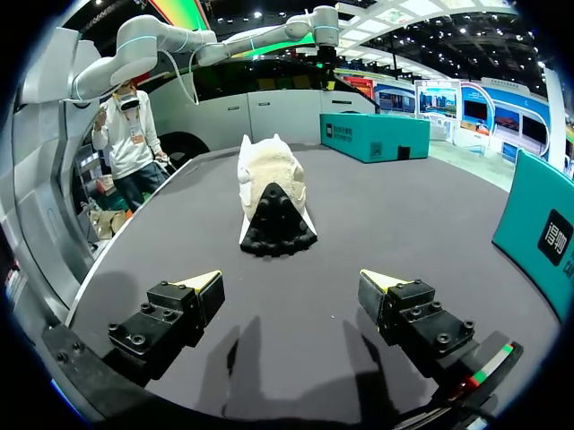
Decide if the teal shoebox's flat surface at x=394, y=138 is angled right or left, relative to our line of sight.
right
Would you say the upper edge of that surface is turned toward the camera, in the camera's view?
yep
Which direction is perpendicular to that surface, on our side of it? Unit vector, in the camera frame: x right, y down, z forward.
x=0.19, y=0.49, z=-0.85
